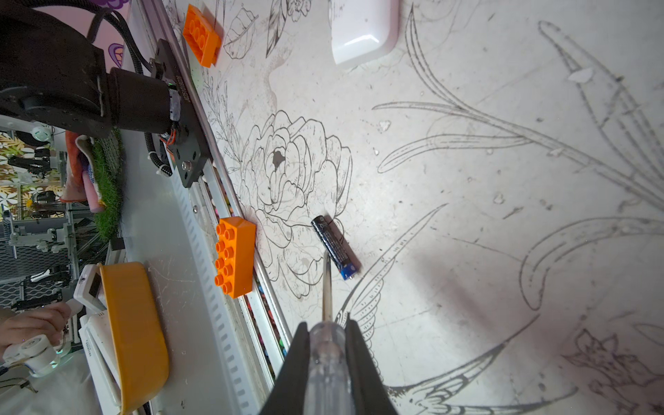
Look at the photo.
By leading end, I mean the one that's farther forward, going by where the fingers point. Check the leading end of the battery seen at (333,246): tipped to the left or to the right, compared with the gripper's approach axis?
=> Left.
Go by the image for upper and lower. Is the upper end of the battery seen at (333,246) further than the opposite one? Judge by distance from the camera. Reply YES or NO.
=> YES
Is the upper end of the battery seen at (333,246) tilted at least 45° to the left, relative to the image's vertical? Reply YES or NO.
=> NO
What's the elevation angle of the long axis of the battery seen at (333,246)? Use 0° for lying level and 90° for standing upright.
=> 1°.
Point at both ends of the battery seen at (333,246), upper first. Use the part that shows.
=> (315,217) and (351,277)
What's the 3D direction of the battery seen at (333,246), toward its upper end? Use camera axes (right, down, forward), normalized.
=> [-0.53, -0.76, 0.37]
